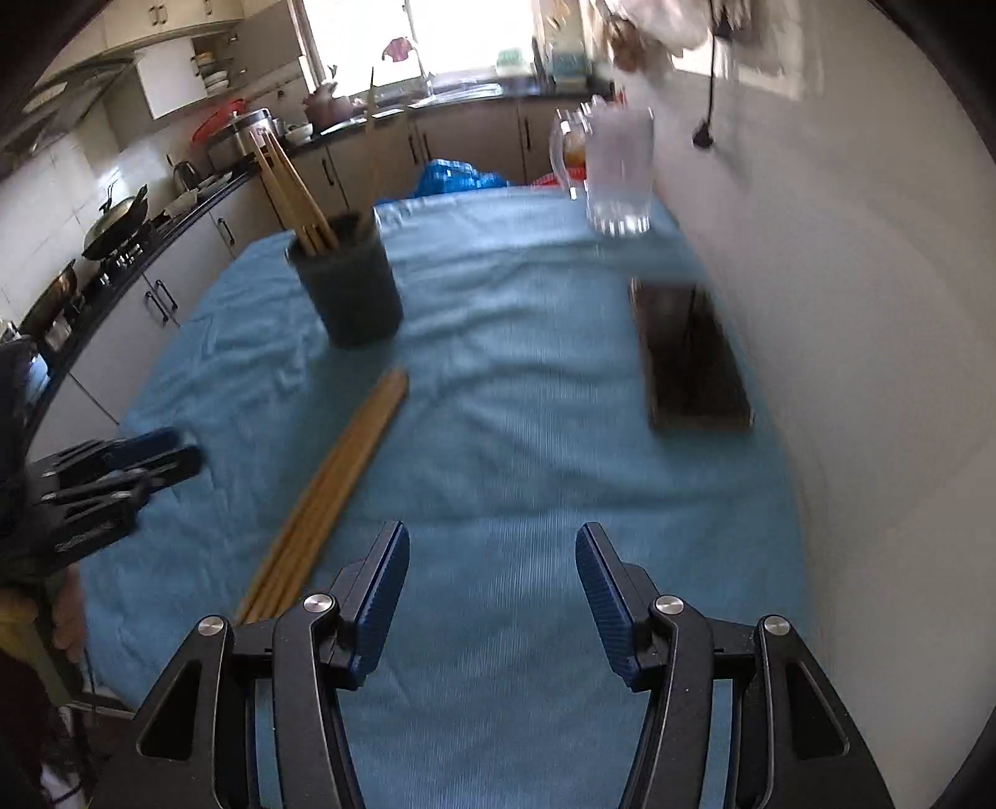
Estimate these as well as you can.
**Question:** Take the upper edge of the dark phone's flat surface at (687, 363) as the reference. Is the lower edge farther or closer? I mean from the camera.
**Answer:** Closer.

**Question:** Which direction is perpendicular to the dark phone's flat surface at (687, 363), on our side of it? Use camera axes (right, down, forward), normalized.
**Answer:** (-0.18, -0.61, -0.78)

